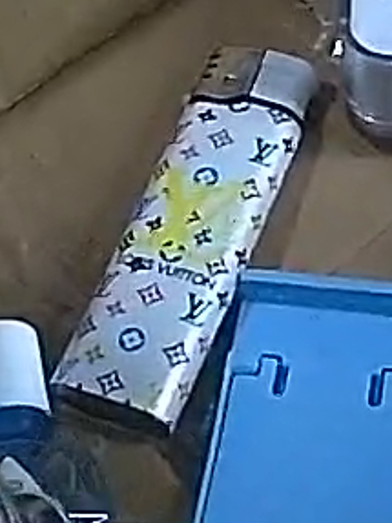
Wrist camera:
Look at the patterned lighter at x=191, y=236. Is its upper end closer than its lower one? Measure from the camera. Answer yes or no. no
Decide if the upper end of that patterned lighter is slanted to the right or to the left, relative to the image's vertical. to the right
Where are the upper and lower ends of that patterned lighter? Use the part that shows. x=275, y=46 and x=104, y=425
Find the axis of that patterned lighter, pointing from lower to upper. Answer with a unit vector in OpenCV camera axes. x=0.36, y=-0.81, z=0.46
